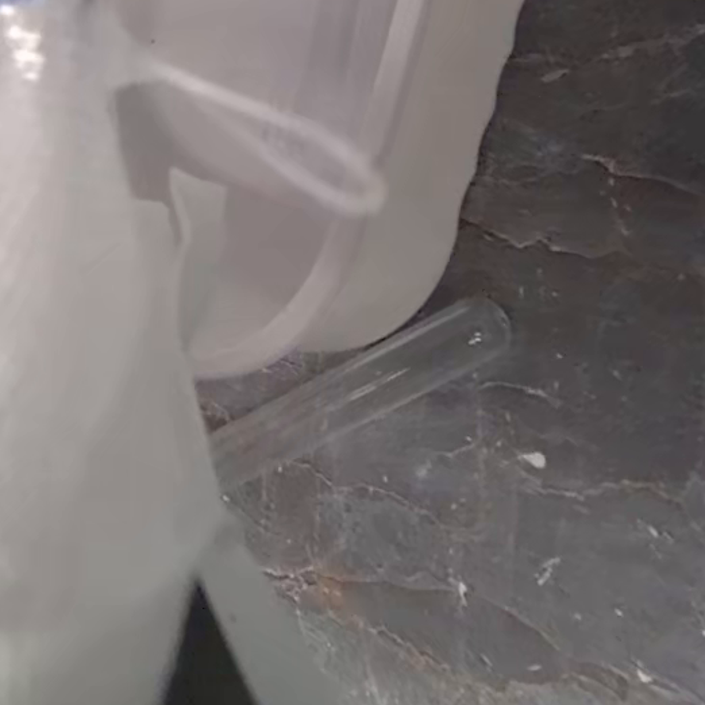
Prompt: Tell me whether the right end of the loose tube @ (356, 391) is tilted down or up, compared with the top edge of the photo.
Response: Up

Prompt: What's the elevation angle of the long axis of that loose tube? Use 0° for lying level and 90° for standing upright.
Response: 2°

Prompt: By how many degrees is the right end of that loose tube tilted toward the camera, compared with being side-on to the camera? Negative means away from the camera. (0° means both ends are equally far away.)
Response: 32

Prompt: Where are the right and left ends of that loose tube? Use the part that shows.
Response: (507, 314) and (213, 464)

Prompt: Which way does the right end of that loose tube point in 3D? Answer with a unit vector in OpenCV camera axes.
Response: x=0.75, y=-0.42, z=-0.50

